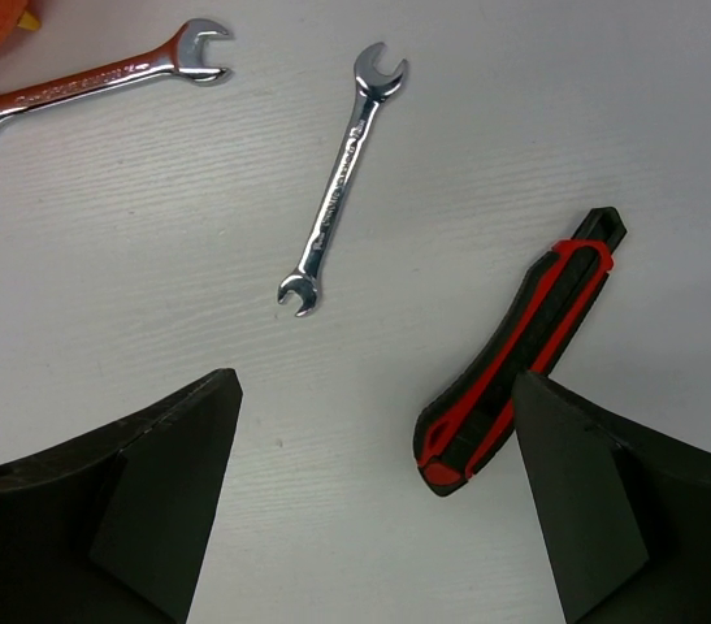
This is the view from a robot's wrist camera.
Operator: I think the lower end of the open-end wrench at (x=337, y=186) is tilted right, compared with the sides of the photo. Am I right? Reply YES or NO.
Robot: NO
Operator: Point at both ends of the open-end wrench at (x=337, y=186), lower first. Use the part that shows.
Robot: (x=291, y=314) and (x=388, y=45)
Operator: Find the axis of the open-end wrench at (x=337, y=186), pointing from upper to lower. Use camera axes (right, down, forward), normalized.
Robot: (-0.35, 0.92, 0.17)
